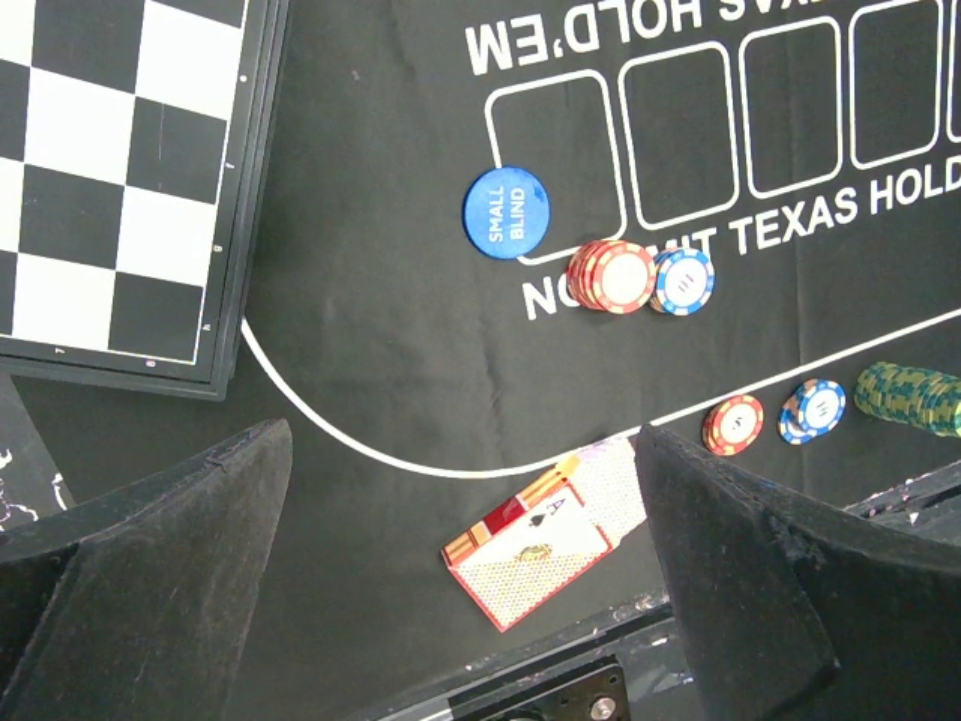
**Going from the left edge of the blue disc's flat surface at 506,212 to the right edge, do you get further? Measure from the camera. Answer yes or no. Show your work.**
Normal (right, down, forward): (0.29, 0.27, -0.92)
Result: yes

